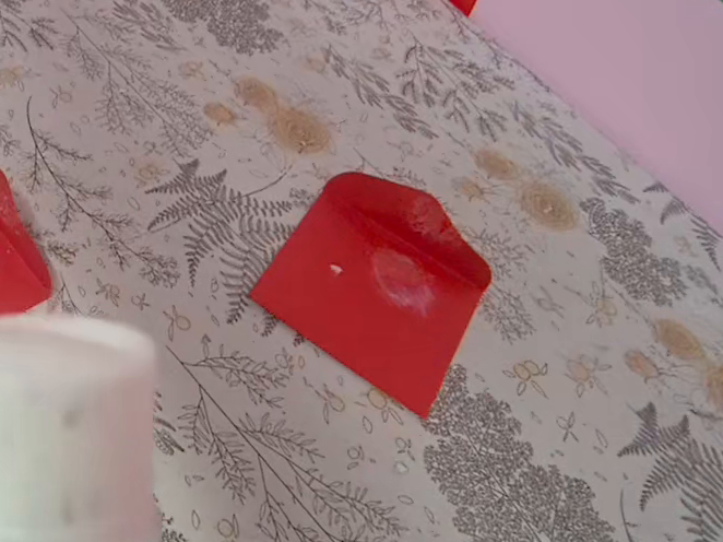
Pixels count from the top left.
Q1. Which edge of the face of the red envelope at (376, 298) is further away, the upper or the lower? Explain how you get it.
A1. Normal (right, down, forward): [0.42, -0.61, -0.67]
Result: Upper.

